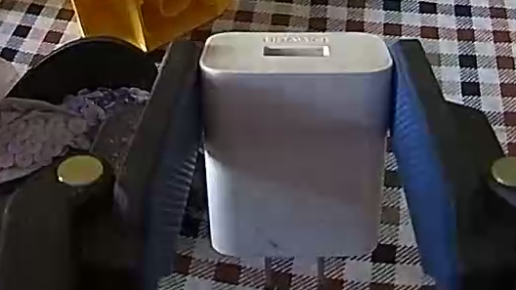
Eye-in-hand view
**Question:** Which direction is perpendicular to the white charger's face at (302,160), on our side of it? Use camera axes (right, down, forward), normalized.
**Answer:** (-0.05, 0.52, -0.85)

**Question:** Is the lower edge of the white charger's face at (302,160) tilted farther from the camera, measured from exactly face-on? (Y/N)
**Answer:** Y

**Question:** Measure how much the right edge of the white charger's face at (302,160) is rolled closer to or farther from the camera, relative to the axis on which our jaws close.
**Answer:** 0 degrees

